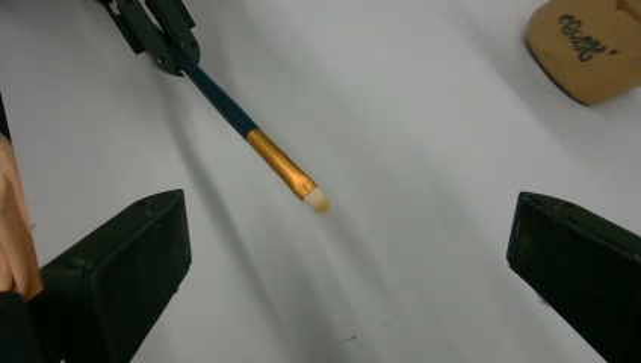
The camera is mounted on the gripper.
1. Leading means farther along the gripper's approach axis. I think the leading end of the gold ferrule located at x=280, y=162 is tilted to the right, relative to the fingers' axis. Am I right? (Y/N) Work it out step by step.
Ends: upper x=250, y=132; lower x=309, y=192
Axis, lower to upper (right, down, forward): (-0.64, -0.62, 0.44)
Fingers: (-0.01, -0.31, 0.95)
Result: N
